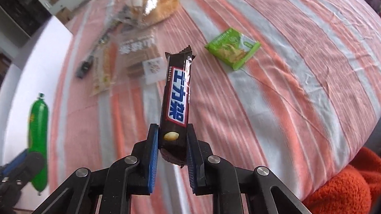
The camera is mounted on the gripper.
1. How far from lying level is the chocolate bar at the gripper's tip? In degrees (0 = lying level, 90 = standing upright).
10°.
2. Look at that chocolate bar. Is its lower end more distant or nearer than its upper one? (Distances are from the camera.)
Nearer.
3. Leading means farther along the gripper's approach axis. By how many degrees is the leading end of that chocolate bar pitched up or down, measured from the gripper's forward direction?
Up by 36°.
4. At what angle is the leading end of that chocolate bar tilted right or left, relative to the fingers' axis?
Right by 8°.
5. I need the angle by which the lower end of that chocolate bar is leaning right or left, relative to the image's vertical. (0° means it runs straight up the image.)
Left by 6°.
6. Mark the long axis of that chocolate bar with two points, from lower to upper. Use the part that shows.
(168,164) and (181,44)
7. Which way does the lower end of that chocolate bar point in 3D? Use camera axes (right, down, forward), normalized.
(-0.04, 0.84, -0.55)
